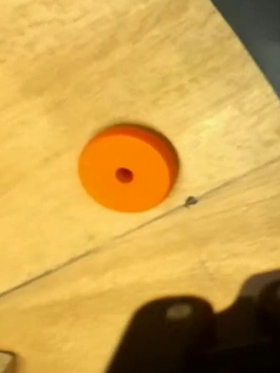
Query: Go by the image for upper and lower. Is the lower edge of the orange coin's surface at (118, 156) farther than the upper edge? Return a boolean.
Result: true
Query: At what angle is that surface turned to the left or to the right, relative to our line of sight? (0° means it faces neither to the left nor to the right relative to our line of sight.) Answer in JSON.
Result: {"direction": "left", "degrees": 23}
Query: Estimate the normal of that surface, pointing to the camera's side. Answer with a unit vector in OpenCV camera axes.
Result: (-0.32, 0.45, -0.83)
